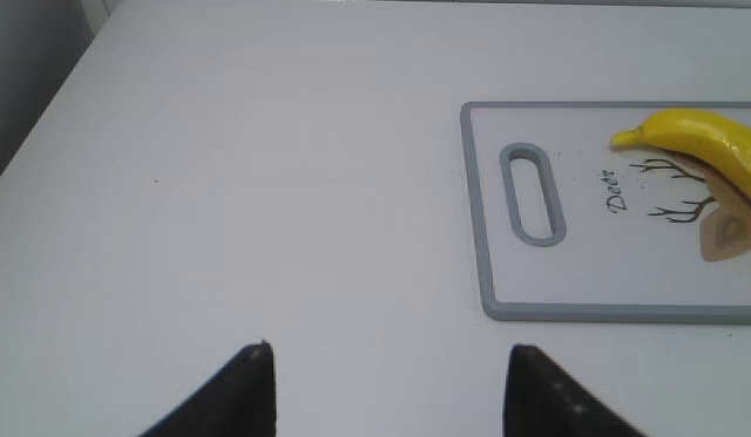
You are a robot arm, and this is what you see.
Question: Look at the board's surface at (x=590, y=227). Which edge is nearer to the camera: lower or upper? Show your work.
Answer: Normal (right, down, forward): x=-0.02, y=-0.66, z=-0.75
Result: Lower

